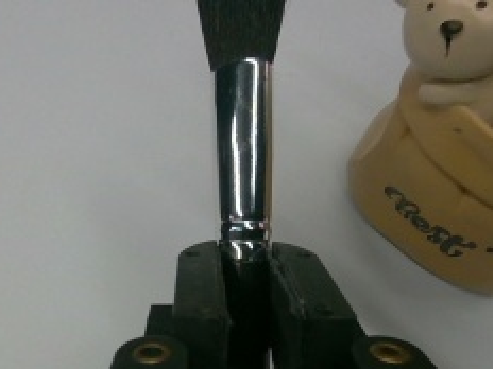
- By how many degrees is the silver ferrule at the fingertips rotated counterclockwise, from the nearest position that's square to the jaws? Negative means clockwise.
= 2
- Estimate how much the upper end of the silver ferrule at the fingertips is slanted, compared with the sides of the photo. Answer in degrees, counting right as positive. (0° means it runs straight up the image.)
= -1
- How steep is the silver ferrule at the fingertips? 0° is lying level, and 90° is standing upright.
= 24 degrees
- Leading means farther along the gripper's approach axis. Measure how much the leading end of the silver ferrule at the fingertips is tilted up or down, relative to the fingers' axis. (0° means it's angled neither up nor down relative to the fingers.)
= 73 degrees up
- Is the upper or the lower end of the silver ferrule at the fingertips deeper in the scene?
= upper
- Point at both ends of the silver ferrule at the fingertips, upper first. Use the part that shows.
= x=242, y=60 and x=247, y=259
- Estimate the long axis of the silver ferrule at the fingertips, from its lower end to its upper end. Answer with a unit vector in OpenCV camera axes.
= (-0.03, -0.99, 0.12)
